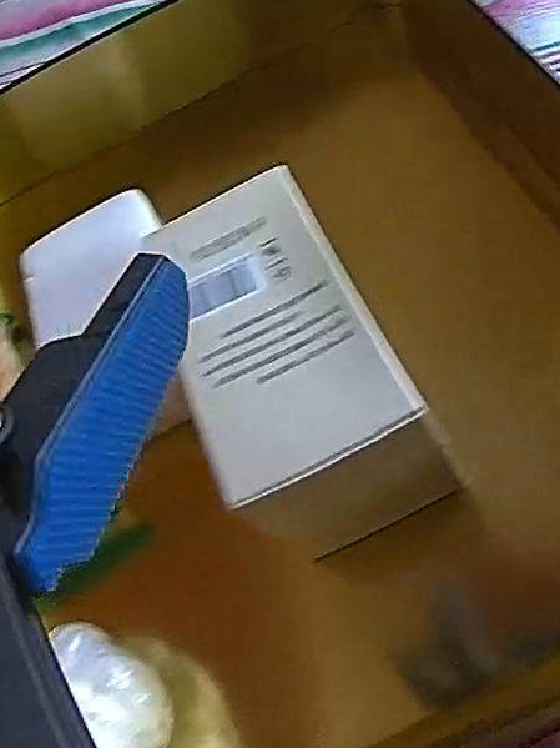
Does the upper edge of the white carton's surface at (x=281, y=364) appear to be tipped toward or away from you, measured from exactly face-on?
Away.

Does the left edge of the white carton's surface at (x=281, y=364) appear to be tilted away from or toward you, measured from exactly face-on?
Away.

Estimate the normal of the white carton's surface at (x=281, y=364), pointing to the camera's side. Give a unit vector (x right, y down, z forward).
x=-0.35, y=-0.46, z=-0.82

